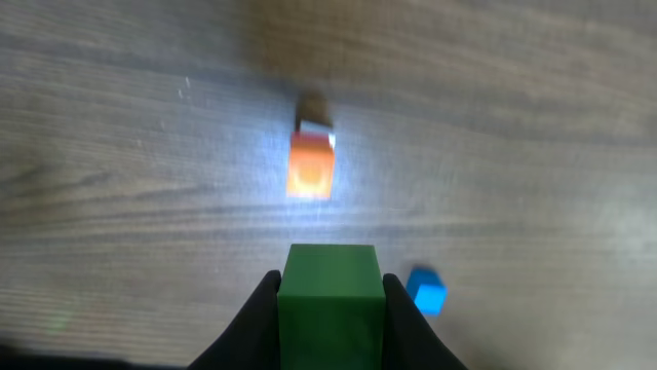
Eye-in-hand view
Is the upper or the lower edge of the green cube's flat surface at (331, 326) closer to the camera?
Upper
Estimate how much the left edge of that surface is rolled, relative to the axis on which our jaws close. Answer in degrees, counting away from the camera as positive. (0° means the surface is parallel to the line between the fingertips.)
-1
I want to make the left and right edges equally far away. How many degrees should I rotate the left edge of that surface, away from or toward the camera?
Turn it away from the camera by 1 degree
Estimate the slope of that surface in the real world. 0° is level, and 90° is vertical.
9 degrees
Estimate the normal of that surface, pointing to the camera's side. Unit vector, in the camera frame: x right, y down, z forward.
(0.00, 0.20, -0.98)
